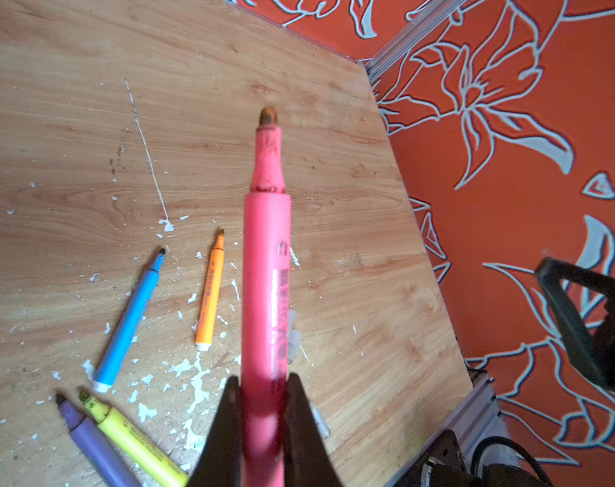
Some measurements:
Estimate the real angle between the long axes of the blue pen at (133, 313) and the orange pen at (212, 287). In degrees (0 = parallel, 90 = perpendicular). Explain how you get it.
Ends: upper (163, 248); lower (98, 392)
Axis, lower to upper (right, down, forward): x=0.17, y=-0.85, z=0.50
Other ends: upper (221, 229); lower (201, 351)
Other axis, lower to upper: x=0.03, y=-0.92, z=0.39
Result: 10°
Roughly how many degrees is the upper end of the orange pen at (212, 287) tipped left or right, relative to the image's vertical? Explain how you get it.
Ends: upper (221, 229); lower (201, 351)
Result: right by 9°
